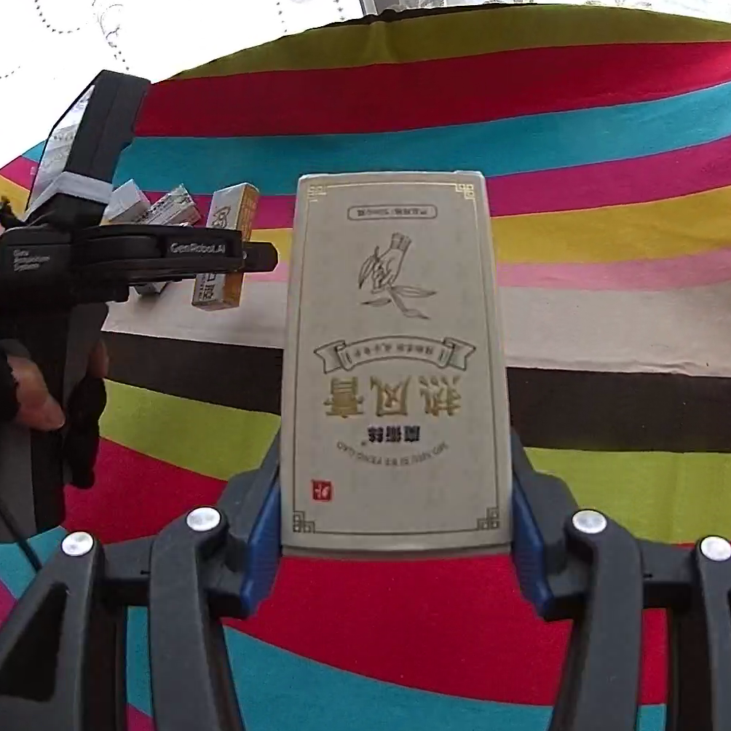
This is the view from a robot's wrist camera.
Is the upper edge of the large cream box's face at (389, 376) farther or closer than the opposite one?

farther

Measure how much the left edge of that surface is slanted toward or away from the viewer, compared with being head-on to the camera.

3 deg away from the viewer

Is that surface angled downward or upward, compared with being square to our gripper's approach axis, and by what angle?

31 deg upward

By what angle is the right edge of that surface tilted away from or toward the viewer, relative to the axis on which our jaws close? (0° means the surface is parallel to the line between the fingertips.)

2 deg toward the viewer

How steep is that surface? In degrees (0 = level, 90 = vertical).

31 deg

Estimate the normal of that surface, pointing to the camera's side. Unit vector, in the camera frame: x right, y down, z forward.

[-0.10, -0.17, -0.98]

